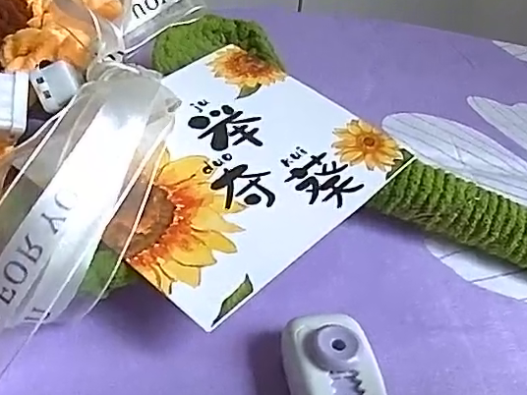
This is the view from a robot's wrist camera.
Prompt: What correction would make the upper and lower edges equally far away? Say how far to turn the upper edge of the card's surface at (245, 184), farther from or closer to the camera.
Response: turn it 43 degrees closer to the camera

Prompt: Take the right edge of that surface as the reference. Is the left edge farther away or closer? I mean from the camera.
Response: closer

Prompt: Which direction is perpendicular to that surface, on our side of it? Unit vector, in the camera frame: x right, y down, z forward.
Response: [0.16, -0.67, -0.73]

